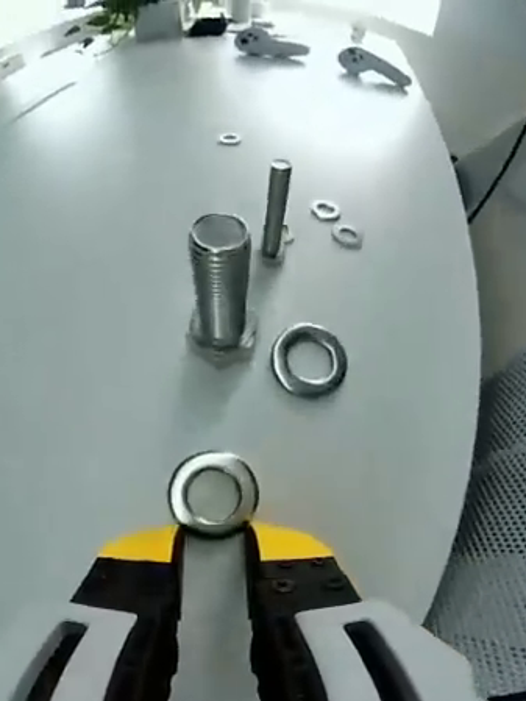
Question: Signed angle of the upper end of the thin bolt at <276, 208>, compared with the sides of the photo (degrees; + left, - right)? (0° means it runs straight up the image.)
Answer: -7

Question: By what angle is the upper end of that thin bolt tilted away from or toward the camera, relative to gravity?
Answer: 0°.

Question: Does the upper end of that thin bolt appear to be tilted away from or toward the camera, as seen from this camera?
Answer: Toward.

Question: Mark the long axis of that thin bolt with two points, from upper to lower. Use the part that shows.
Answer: <282, 159> and <269, 258>

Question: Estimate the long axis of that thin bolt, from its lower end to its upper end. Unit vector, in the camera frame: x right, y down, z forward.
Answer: (0.09, -0.43, -0.90)

